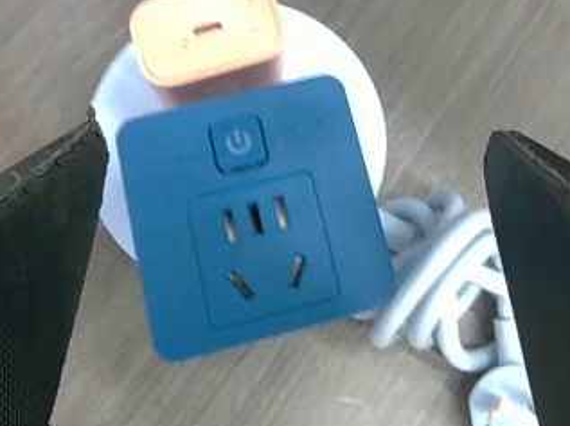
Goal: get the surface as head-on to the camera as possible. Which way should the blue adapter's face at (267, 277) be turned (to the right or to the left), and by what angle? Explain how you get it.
Normal (right, down, forward): [0.06, -0.04, -1.00]
Result: Turn it 2° left

